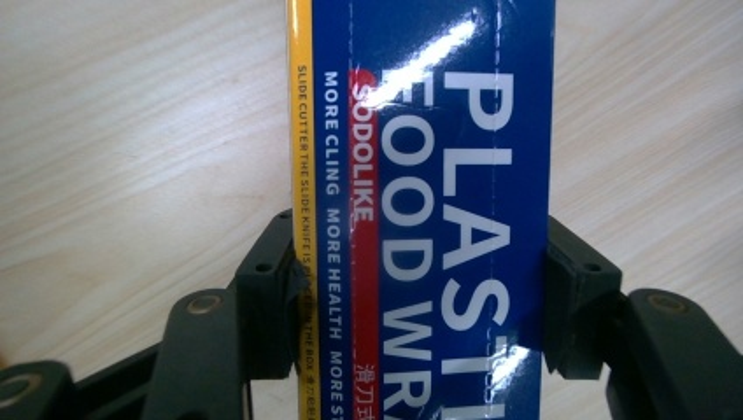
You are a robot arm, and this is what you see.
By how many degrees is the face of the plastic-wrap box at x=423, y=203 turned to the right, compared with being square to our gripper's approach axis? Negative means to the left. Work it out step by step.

Normal (right, down, forward): (0.08, 0.14, -0.99)
Fingers: (0.00, -0.30, 0.95)
Result: 5

